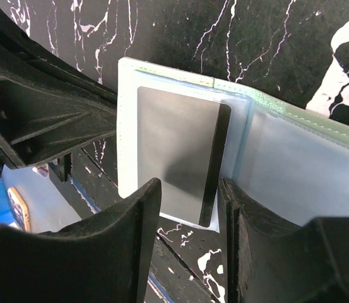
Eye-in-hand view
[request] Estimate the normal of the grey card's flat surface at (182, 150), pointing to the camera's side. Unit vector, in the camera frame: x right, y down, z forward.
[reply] (-0.44, 0.39, -0.81)
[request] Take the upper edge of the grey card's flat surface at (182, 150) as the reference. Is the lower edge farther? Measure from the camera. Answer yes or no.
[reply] Yes
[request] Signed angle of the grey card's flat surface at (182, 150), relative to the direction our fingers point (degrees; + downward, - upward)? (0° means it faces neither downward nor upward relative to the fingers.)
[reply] -25
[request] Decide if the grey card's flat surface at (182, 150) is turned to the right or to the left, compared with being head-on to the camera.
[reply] Left
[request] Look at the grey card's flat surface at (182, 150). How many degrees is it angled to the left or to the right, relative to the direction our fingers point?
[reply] Left by 24°
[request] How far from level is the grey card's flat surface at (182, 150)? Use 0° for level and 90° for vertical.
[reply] 18°
